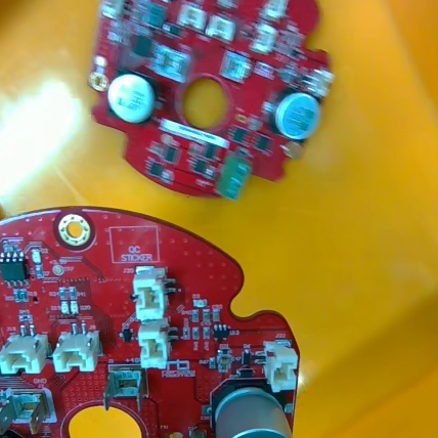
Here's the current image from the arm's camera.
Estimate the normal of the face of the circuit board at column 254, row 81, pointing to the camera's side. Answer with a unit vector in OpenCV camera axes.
x=0.07, y=0.32, z=-0.95
